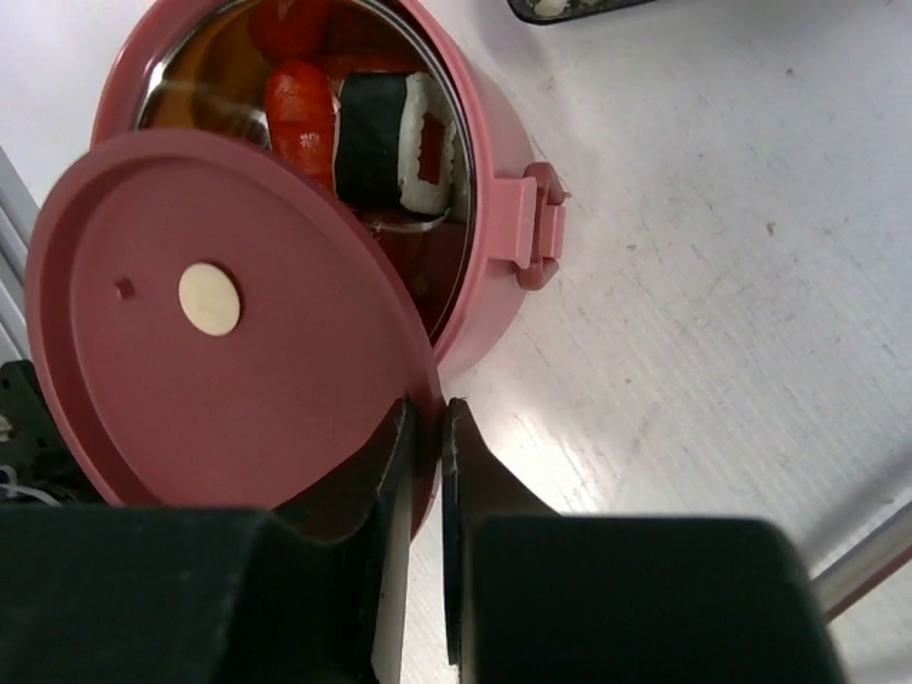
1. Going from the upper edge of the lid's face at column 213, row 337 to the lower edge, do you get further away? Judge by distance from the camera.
yes
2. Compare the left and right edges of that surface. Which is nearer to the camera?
the right edge
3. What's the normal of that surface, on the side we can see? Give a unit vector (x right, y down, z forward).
(-0.33, 0.28, -0.90)
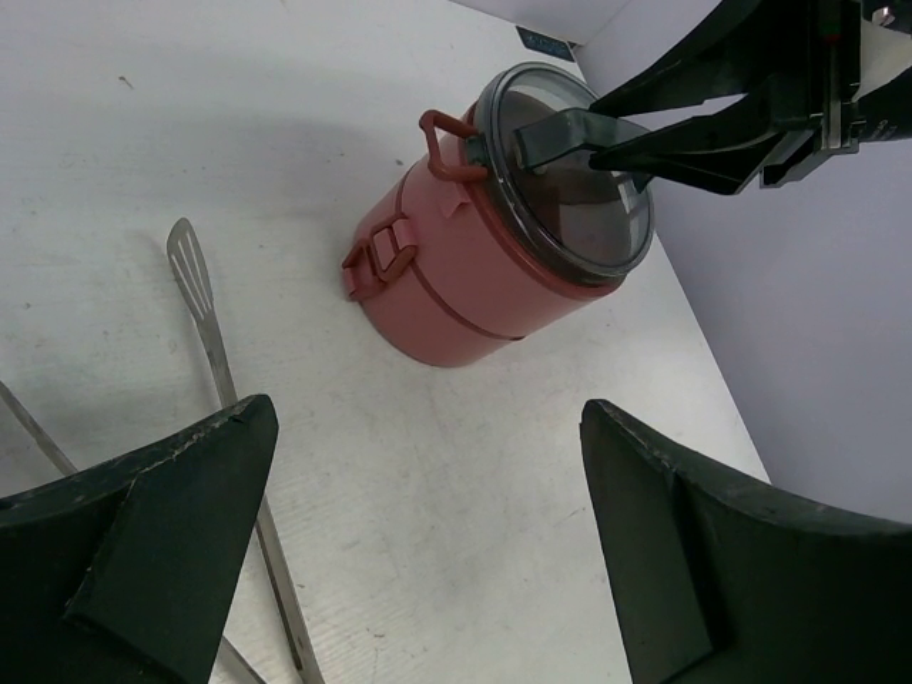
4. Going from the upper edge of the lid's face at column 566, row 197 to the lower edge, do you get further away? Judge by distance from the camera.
no
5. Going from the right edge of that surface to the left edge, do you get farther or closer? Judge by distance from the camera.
closer
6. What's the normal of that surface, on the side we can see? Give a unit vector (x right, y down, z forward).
(0.56, -0.27, -0.78)
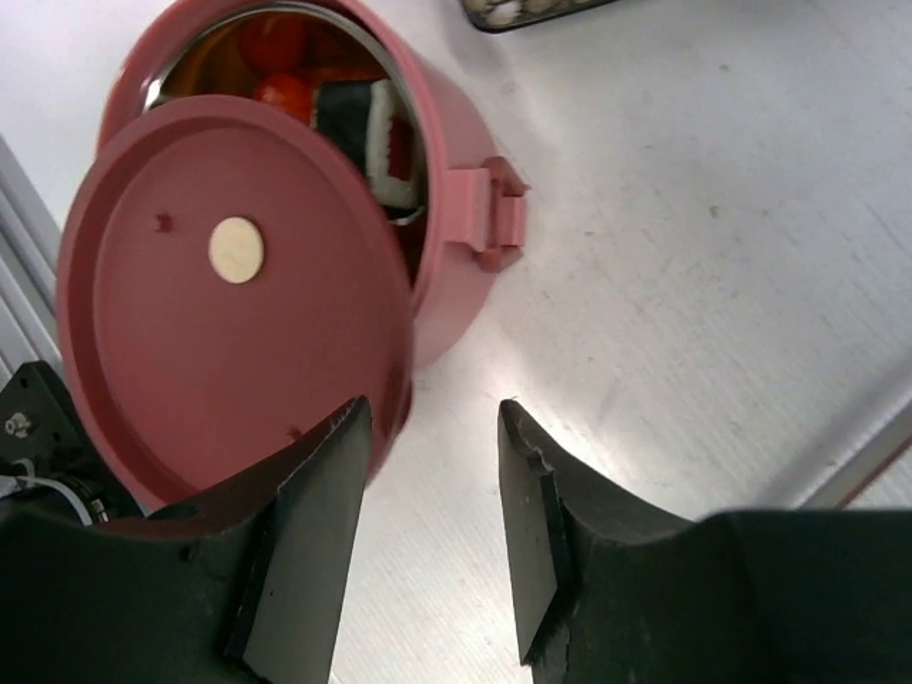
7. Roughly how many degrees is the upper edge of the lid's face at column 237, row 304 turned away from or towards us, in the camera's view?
towards us by 3 degrees
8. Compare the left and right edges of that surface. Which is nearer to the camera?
the right edge
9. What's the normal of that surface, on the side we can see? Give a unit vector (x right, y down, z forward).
(-0.38, 0.09, -0.92)
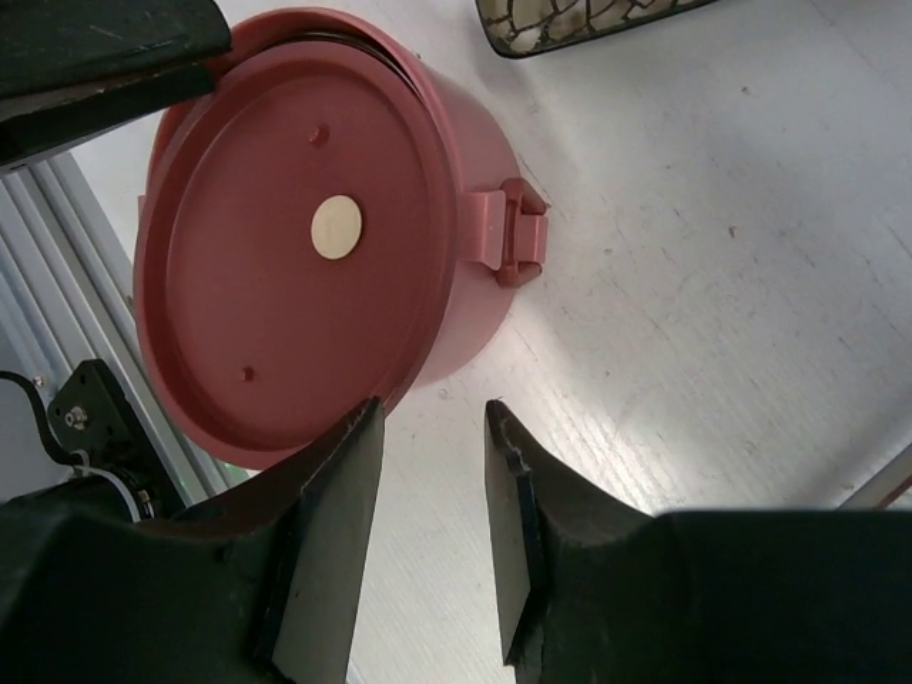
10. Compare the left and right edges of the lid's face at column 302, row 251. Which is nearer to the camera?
the right edge
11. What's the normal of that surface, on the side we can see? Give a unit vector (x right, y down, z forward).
(-0.44, 0.00, -0.90)
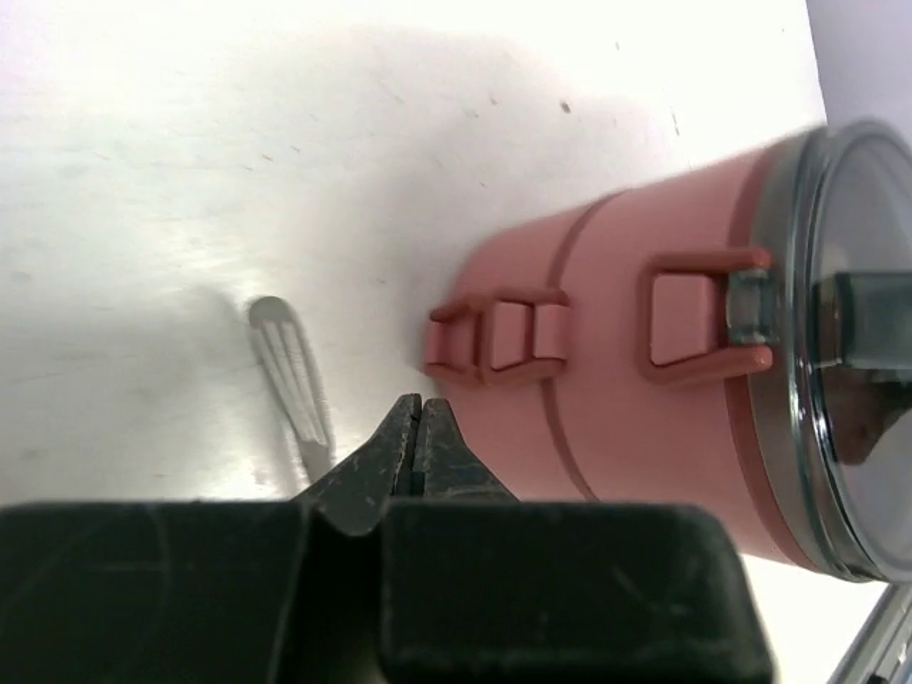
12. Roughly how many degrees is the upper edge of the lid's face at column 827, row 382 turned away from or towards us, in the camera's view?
away from us by 5 degrees
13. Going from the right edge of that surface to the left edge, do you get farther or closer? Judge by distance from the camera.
closer
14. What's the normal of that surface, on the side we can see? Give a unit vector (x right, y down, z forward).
(0.58, -0.07, -0.81)
